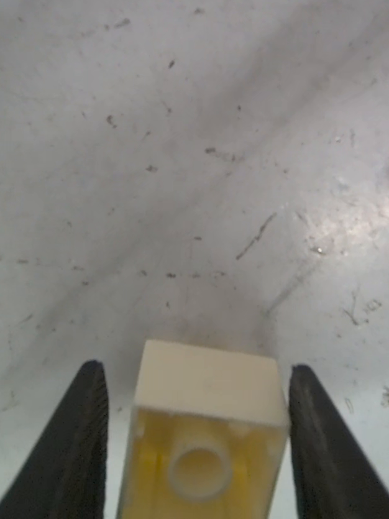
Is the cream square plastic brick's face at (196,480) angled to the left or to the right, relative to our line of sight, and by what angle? 1° right
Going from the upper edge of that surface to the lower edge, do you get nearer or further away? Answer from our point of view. Further away
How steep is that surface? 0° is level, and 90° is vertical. 3°
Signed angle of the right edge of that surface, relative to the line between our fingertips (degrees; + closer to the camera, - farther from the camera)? -1
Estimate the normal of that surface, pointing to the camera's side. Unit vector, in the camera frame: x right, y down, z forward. (0.01, 0.39, -0.92)
